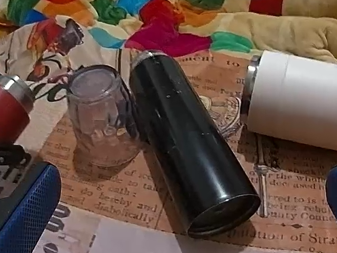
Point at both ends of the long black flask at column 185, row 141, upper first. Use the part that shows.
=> column 141, row 53 and column 231, row 229
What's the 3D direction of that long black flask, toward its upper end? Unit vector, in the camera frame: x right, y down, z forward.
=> x=-0.33, y=-0.69, z=0.65
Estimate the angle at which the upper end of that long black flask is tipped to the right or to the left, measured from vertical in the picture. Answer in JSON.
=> {"direction": "left", "degrees": 27}
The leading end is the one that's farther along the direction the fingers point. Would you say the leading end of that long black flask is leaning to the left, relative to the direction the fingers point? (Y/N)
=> Y
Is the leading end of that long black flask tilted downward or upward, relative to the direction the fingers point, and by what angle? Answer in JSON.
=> {"direction": "up", "degrees": 24}
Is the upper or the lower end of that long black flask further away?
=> upper
